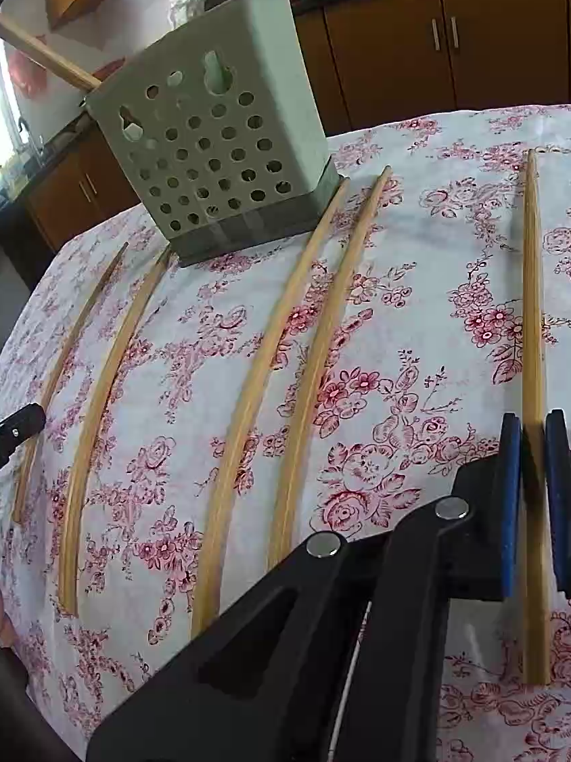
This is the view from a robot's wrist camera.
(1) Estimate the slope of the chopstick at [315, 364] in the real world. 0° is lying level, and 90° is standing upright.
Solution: 1°
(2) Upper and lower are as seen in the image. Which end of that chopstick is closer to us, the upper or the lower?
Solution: lower
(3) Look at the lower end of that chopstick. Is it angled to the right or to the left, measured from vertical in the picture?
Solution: left
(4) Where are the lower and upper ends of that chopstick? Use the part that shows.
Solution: [277, 570] and [388, 165]
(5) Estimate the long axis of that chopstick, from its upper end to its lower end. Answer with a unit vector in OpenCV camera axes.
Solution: [-0.28, 0.85, -0.45]
